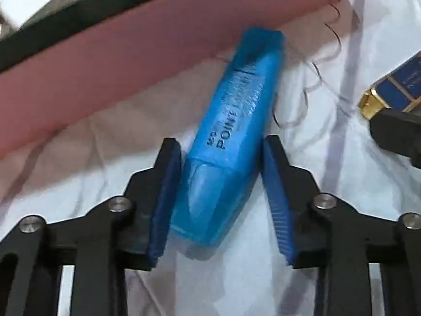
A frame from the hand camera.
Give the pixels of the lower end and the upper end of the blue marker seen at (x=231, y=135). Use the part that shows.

(x=193, y=241) and (x=266, y=27)

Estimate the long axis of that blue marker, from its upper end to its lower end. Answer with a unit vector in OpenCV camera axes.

[-0.32, 0.90, -0.29]

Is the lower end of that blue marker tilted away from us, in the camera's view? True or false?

False

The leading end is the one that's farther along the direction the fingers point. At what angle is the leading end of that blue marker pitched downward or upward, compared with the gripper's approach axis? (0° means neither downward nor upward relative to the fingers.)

40 degrees up

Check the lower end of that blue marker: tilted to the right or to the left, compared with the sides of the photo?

Left

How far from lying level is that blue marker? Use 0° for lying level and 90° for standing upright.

0 degrees

